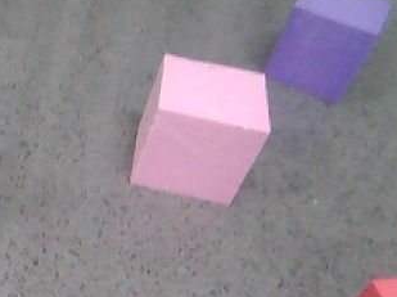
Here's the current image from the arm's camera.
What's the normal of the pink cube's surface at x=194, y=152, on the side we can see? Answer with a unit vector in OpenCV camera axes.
(-0.02, 0.61, -0.79)
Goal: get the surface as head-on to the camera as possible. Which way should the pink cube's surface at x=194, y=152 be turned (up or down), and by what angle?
turn it up by 38 degrees
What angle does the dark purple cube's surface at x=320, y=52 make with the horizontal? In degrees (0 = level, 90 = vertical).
89 degrees
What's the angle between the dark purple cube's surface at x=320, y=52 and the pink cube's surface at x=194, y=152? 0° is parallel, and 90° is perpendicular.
18 degrees
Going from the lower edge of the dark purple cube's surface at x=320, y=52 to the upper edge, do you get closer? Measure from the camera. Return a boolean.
true
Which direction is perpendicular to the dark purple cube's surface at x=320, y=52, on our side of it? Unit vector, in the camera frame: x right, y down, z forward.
(-0.32, 0.50, -0.80)
